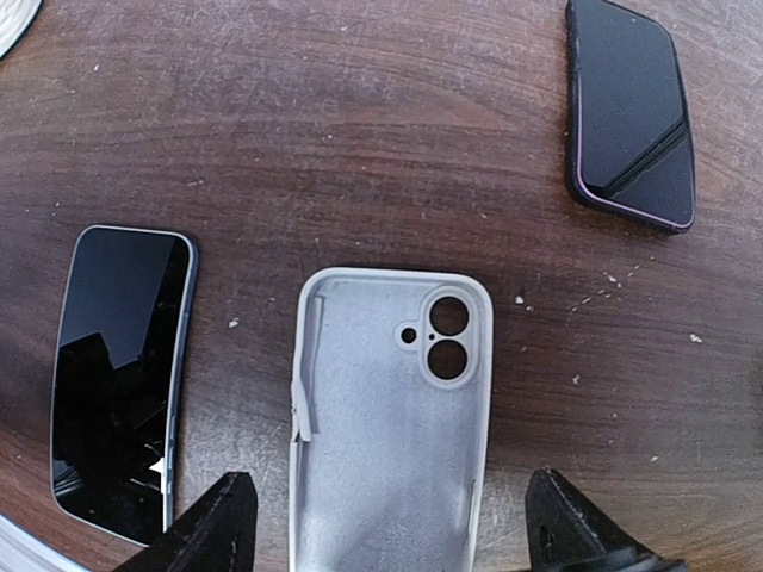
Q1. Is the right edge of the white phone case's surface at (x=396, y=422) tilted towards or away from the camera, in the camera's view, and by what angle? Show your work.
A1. Normal (right, down, forward): (0.02, -0.14, -0.99)
Result: away by 3°

